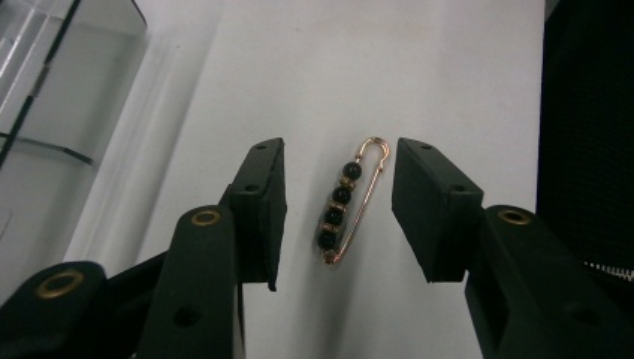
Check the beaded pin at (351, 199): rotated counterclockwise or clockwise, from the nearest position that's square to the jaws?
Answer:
clockwise
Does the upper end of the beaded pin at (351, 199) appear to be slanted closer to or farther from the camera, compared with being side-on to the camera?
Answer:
farther from the camera
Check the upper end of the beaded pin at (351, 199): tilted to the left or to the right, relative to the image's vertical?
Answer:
to the right
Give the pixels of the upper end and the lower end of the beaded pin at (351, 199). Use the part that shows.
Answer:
(379, 137) and (322, 261)
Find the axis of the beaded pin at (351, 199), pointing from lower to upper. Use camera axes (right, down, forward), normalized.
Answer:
(0.43, -0.86, 0.29)
